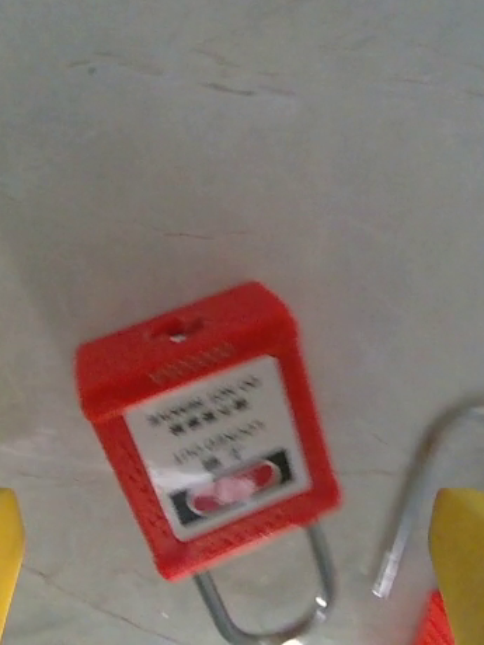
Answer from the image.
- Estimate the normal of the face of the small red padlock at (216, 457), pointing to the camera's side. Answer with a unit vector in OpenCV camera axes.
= (0.28, 0.34, -0.90)
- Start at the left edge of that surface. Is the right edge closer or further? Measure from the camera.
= Further.
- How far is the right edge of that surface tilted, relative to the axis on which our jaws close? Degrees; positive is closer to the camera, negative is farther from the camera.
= -14
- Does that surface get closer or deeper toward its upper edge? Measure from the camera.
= Closer.
